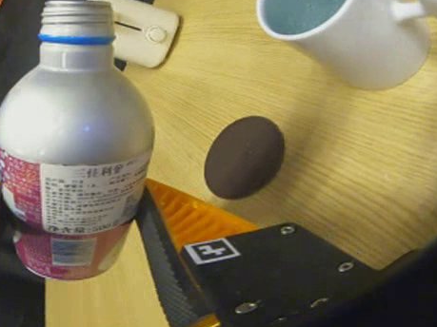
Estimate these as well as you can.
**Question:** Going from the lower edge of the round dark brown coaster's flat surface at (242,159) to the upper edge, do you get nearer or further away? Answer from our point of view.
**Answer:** further away

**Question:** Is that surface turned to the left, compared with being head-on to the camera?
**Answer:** yes

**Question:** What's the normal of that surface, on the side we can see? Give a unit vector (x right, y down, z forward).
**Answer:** x=-0.70, y=-0.15, z=-0.70

